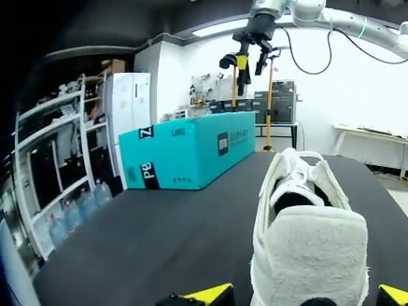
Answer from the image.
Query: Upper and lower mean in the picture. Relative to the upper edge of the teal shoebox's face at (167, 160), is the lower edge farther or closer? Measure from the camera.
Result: farther
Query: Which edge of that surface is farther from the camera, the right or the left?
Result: left
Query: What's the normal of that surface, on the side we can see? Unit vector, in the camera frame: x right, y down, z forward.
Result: [-0.50, 0.24, -0.83]
